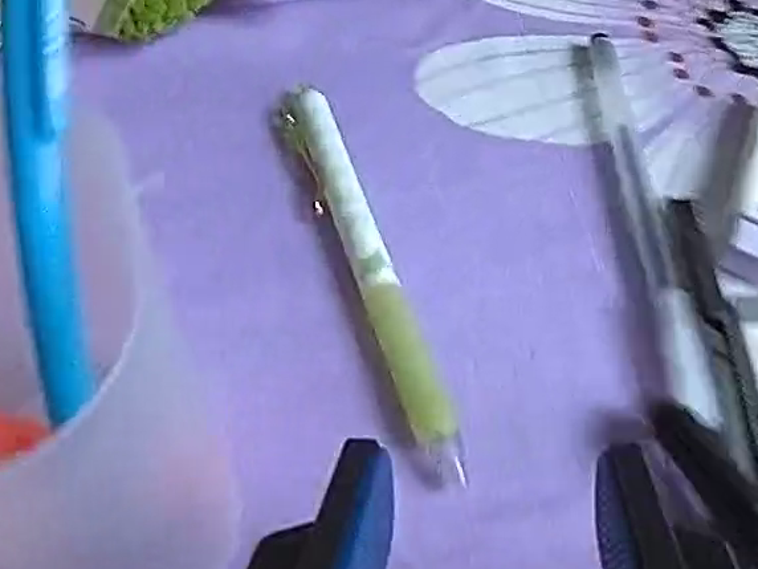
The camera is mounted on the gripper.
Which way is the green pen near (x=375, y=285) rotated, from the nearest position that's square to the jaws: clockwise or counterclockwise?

CCW

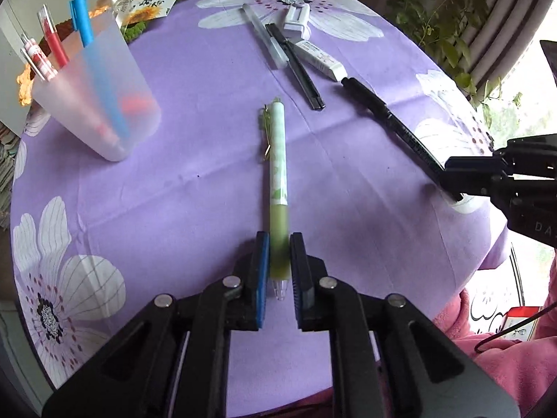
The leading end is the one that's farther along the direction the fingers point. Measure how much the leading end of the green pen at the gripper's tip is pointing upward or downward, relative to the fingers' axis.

53° up

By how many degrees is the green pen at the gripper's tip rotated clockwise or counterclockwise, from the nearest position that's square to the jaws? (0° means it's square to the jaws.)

2° CCW

